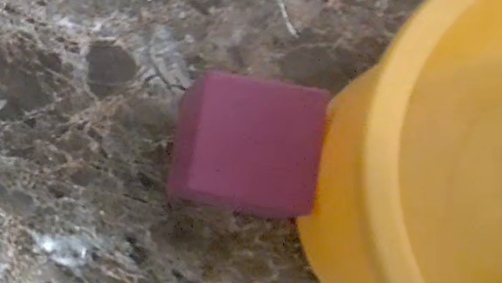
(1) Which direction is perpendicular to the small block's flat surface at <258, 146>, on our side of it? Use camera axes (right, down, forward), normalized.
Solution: [0.28, -0.13, -0.95]
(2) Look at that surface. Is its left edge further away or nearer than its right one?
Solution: nearer
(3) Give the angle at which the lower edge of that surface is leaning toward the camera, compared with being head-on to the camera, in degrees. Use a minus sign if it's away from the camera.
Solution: 7
